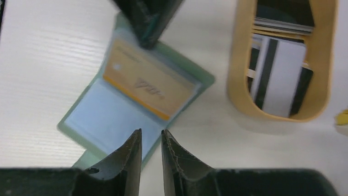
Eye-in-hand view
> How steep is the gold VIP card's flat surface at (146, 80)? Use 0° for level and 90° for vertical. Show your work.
Normal (right, down, forward): x=-0.34, y=0.58, z=-0.74
Up: x=0.23, y=-0.12, z=-0.97
Result: 56°
